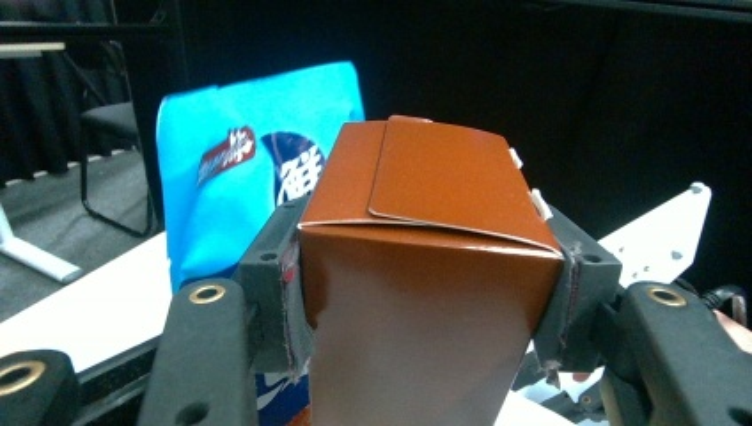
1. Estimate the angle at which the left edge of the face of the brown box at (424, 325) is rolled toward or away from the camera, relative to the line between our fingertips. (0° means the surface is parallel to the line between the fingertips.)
away by 4 degrees
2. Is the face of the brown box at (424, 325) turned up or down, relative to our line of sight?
down
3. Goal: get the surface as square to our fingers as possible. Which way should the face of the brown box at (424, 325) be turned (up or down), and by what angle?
turn it up by 10 degrees
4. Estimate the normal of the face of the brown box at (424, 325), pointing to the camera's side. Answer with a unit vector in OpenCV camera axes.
[-0.07, 0.47, -0.88]
